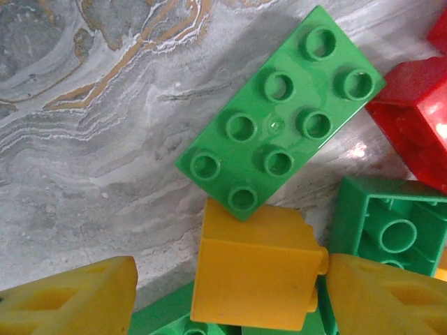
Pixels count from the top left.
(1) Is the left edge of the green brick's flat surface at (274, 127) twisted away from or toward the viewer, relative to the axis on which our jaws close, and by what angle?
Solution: 1° toward
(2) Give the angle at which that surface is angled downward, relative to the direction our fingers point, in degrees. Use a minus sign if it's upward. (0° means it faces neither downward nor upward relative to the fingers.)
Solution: -10
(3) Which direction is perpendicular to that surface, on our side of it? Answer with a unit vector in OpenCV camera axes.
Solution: [-0.01, 0.27, -0.96]
